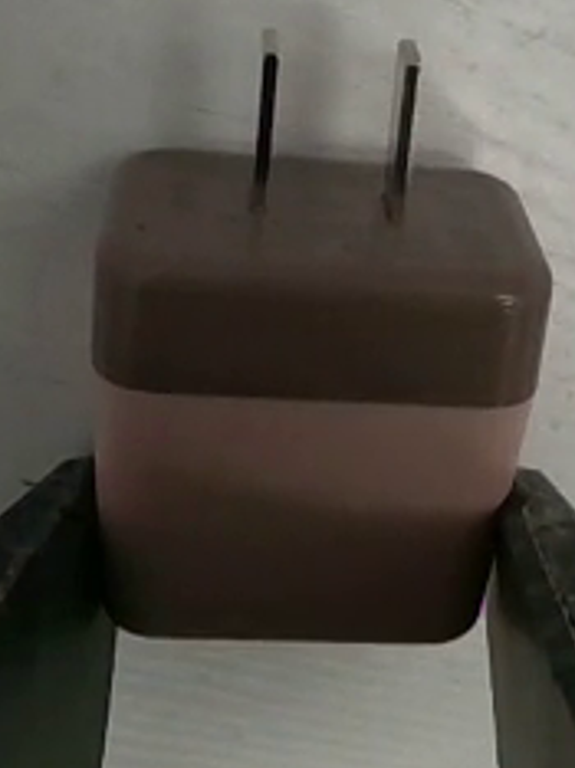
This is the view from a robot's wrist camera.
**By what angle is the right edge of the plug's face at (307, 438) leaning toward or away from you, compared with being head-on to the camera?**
2 degrees away

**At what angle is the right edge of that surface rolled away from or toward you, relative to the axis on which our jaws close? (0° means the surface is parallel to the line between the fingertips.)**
4 degrees away

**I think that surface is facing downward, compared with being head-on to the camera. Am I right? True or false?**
true

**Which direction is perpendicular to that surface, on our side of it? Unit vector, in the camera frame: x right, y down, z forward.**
[0.02, 0.53, -0.85]

